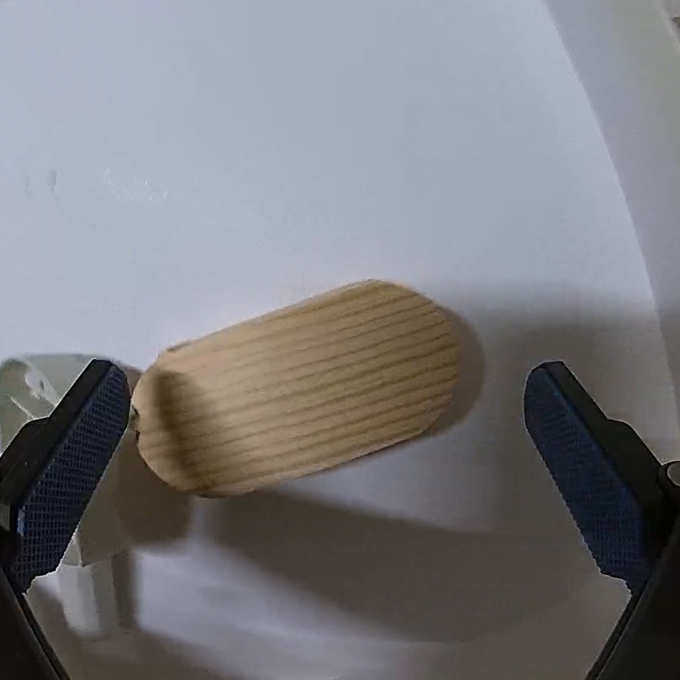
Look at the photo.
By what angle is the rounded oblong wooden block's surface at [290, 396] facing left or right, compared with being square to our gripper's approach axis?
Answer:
0 degrees
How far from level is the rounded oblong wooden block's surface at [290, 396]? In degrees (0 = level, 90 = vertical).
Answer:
0 degrees
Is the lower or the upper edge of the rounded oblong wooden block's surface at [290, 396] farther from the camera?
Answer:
The lower edge
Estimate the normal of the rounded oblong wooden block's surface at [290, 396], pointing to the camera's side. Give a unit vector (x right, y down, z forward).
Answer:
x=0.03, y=0.12, z=-0.99
